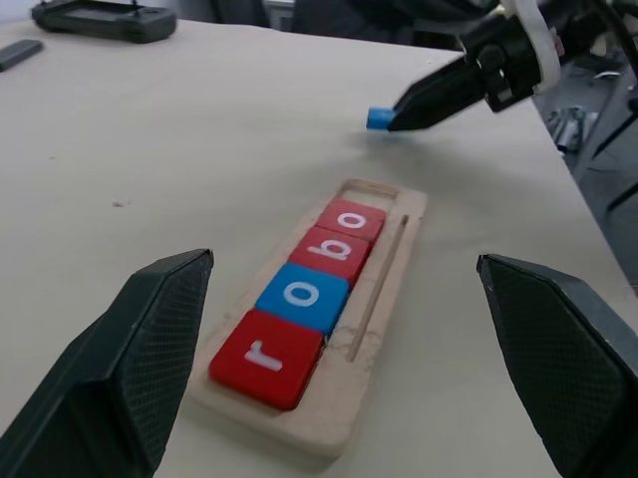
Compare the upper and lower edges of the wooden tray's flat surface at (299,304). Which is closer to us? lower
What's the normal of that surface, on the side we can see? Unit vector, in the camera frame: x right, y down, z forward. [0.06, -0.81, -0.58]
